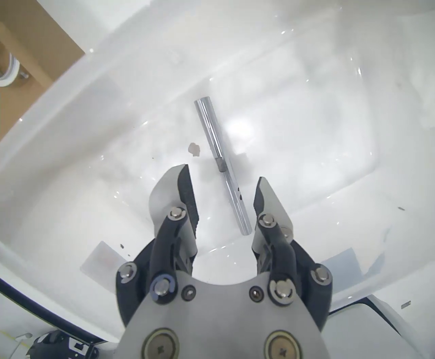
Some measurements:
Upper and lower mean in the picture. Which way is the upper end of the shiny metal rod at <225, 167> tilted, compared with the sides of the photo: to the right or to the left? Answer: left
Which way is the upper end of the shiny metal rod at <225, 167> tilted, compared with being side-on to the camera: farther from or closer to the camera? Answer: closer
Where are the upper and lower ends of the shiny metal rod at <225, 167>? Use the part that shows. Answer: <200, 98> and <248, 234>
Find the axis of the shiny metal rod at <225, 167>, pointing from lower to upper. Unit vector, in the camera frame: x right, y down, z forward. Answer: (-0.33, -0.86, -0.39)
